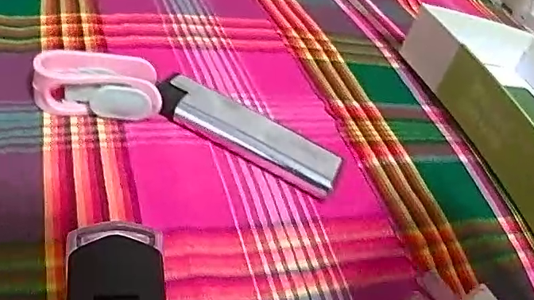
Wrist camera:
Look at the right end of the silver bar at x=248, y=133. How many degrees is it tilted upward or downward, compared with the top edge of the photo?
29° down
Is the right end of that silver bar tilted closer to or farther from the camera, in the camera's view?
closer
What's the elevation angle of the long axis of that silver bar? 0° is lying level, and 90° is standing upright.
0°
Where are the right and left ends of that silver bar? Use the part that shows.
x=335, y=183 and x=159, y=86
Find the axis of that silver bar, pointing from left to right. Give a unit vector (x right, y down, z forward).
[0.87, 0.48, -0.12]
